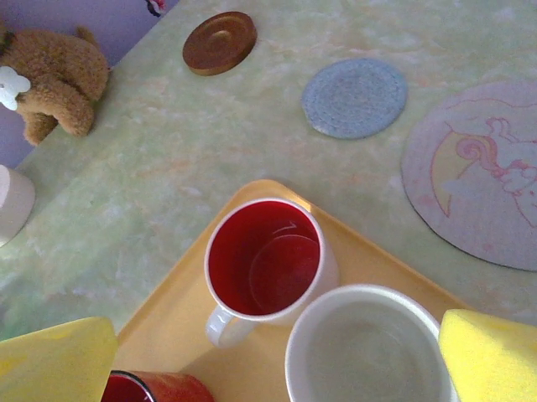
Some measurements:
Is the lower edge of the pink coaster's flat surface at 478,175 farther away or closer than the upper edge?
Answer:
Closer
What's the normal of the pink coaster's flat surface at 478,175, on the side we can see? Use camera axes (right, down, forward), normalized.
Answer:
(-0.32, -0.41, -0.86)
